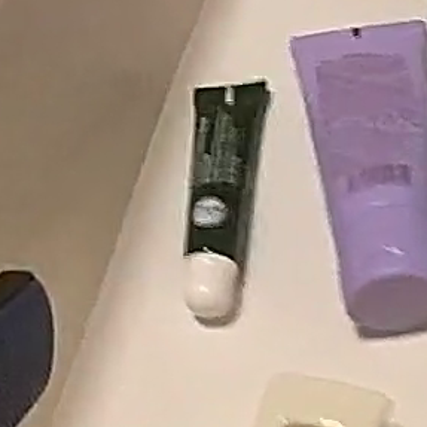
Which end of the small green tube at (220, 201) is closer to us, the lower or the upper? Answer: The lower end
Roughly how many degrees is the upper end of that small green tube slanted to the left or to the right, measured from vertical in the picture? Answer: To the right by 6 degrees
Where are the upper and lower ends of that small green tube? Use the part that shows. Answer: (234, 77) and (208, 325)
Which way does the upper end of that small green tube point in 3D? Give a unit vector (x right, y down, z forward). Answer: [0.09, -0.82, 0.56]
